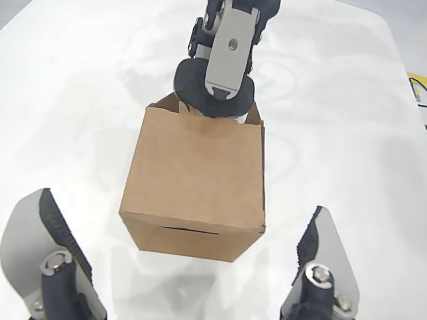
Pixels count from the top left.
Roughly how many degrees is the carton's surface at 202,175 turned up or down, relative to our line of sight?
up by 32 deg

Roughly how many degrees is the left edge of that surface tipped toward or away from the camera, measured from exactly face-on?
toward the camera by 6 deg

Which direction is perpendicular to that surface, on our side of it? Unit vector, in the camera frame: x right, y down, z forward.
[0.12, -0.58, -0.81]

